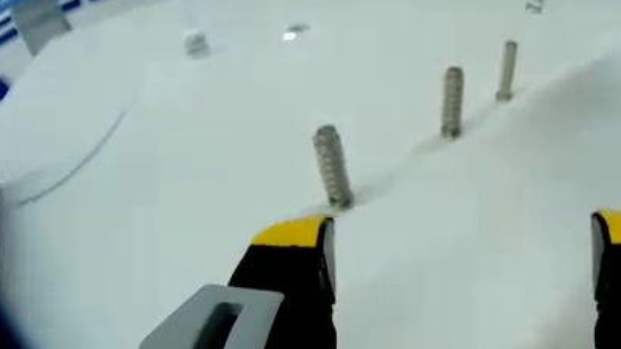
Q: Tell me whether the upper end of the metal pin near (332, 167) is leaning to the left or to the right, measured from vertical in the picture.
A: Left
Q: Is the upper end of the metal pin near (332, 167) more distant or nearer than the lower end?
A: Nearer
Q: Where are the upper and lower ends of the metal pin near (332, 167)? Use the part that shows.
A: (323, 126) and (343, 208)
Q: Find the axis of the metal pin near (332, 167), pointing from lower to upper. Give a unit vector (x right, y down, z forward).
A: x=-0.20, y=-0.72, z=-0.67
